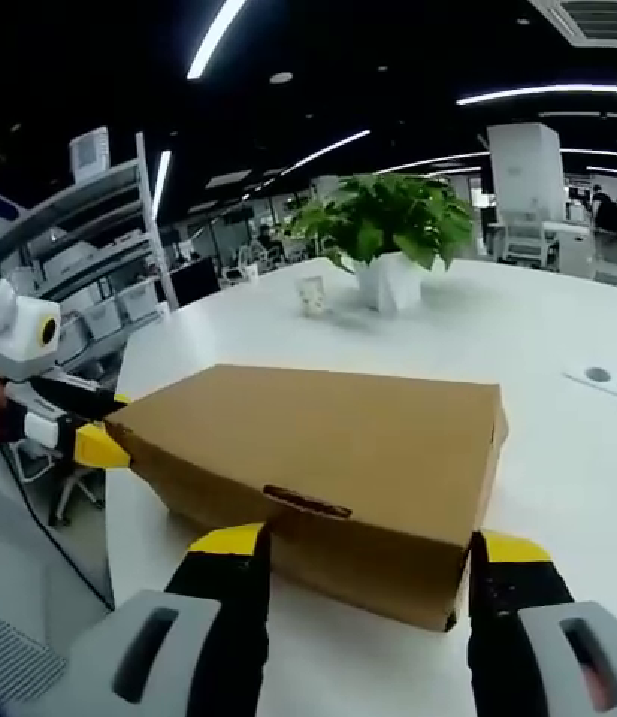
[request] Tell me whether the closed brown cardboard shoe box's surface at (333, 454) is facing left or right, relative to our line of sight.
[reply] left
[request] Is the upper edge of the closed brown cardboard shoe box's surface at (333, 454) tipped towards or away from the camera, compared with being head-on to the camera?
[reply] away from the camera
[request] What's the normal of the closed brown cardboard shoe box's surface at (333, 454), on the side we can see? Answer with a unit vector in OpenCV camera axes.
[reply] (-0.17, -0.94, -0.29)
